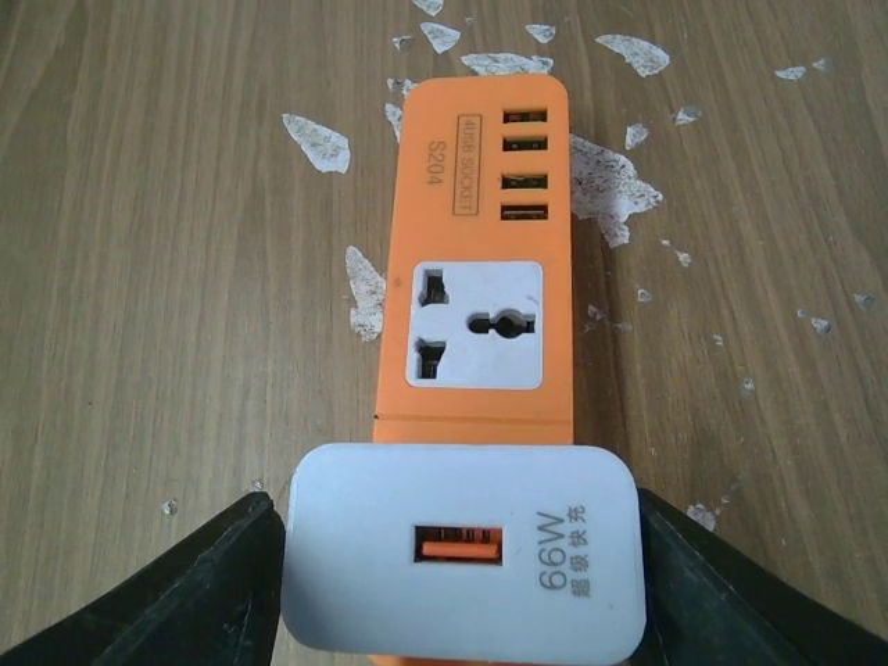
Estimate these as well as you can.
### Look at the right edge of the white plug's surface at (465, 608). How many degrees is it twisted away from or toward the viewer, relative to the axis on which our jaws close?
3 degrees toward

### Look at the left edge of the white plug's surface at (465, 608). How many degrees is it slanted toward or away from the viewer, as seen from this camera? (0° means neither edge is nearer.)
1 degree away

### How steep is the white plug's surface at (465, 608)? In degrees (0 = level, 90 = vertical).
5 degrees

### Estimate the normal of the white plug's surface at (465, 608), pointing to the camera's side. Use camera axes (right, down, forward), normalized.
x=-0.06, y=-0.26, z=-0.96

